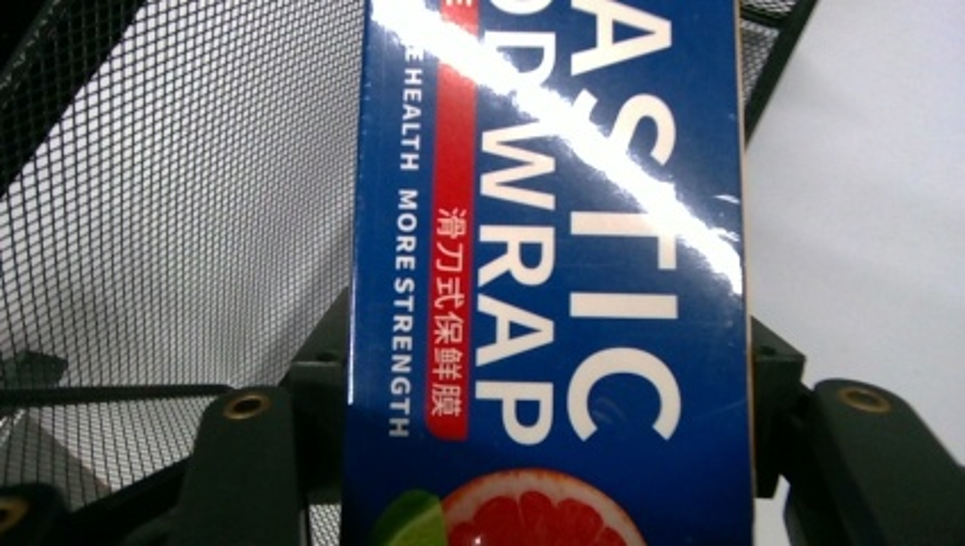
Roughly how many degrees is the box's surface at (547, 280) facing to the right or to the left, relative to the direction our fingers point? Left by 1 deg
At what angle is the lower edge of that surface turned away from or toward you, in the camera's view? Toward by 5 deg
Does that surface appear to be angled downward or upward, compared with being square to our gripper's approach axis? Up
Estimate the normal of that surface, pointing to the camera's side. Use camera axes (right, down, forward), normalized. [-0.02, -0.10, -1.00]
